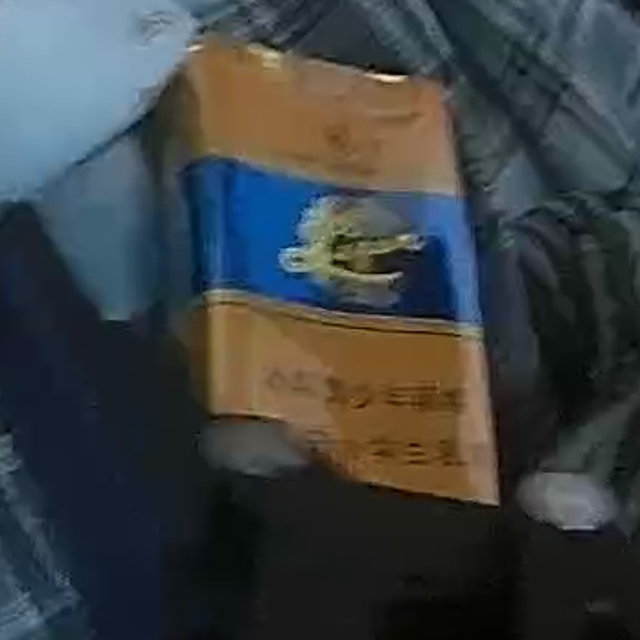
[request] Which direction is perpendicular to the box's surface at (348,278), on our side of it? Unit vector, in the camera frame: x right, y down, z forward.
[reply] x=0.46, y=-0.47, z=-0.76
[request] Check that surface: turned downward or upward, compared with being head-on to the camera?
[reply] up
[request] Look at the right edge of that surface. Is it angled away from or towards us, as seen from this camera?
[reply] away
